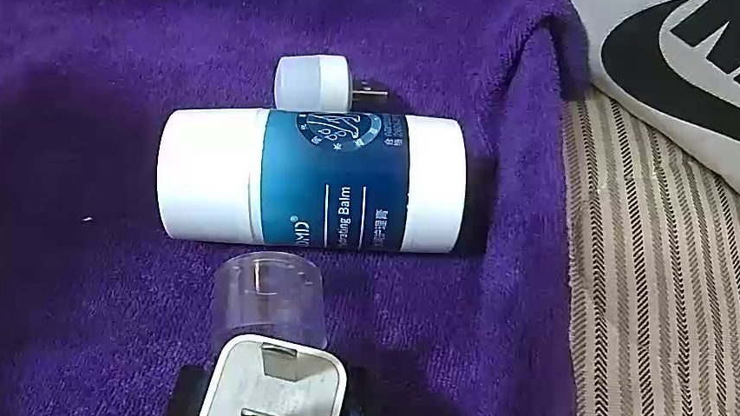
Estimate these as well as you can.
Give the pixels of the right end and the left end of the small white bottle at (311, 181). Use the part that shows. (466, 191) and (157, 175)
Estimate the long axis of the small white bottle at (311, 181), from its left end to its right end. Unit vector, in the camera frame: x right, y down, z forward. (1.00, 0.06, 0.05)
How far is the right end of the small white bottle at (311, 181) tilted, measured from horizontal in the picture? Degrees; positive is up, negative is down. -3
